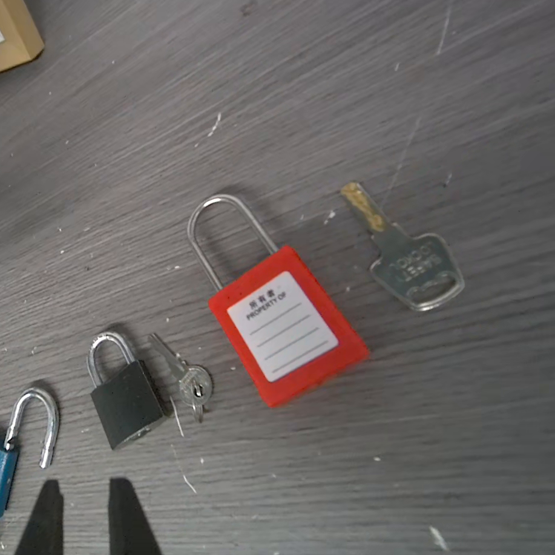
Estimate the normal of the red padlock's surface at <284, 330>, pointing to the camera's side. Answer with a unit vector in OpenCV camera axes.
[-0.21, -0.21, -0.96]
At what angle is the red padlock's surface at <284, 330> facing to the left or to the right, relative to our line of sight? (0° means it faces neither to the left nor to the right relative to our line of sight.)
Left by 11 degrees.
